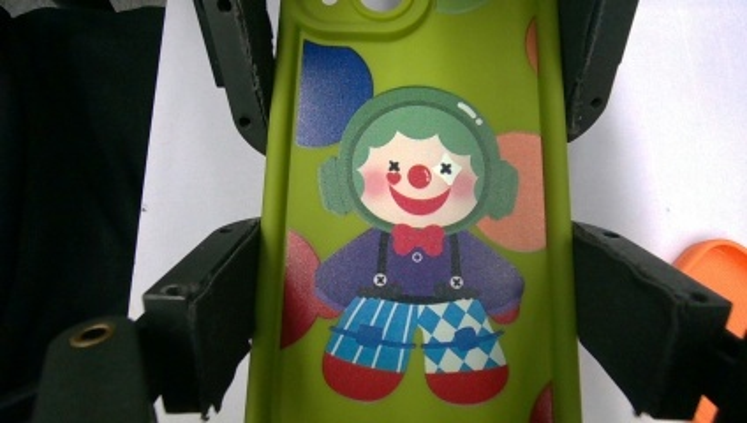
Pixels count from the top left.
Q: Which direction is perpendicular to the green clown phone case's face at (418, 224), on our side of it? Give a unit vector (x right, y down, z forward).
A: (-0.01, -0.17, -0.98)
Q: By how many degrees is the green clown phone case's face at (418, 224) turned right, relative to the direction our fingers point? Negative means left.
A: -1
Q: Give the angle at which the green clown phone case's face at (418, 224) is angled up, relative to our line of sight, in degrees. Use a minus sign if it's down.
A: 8
